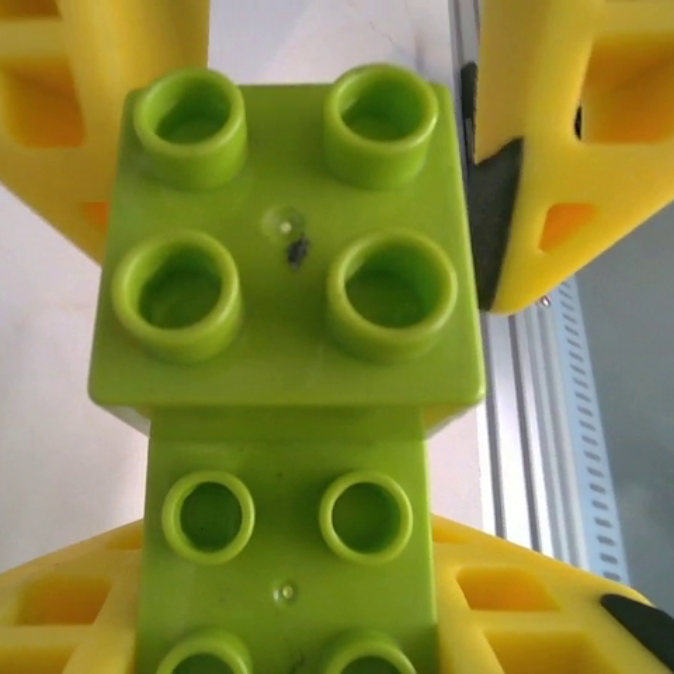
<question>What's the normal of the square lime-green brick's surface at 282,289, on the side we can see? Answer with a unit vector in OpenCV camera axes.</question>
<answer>(0.07, -0.29, -0.95)</answer>
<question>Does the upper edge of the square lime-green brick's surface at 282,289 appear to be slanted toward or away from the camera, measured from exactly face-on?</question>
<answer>away from the camera</answer>
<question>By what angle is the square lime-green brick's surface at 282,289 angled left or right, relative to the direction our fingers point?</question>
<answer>1° left</answer>
